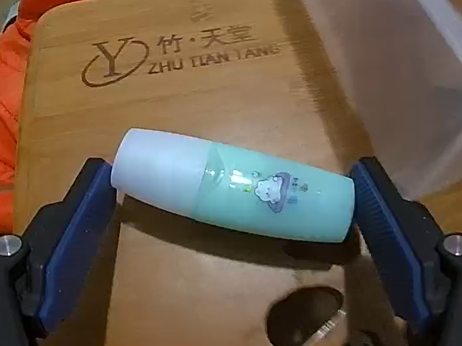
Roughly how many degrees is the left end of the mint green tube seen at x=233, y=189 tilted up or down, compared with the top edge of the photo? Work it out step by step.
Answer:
Ends: left x=115, y=157; right x=353, y=213
Result: Up by 13°
